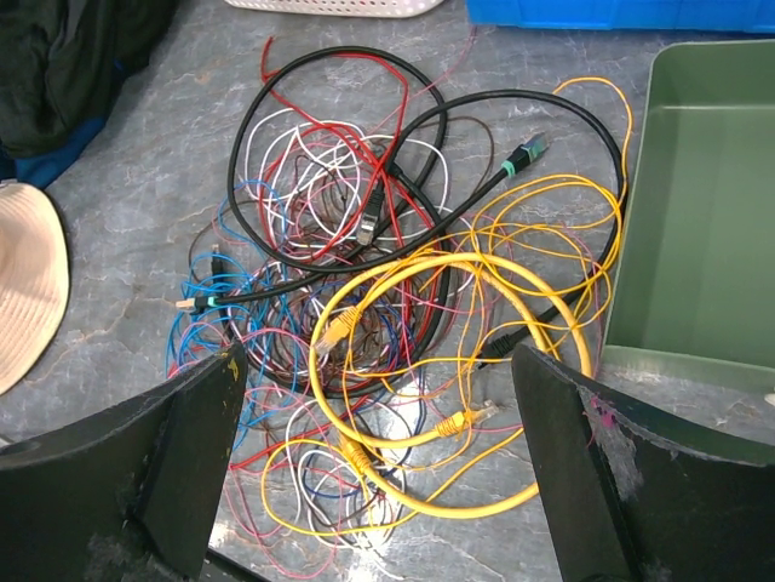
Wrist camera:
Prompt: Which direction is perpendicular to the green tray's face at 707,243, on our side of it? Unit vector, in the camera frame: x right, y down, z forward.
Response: (-0.34, -0.27, -0.90)

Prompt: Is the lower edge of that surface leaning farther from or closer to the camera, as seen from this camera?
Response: Closer.

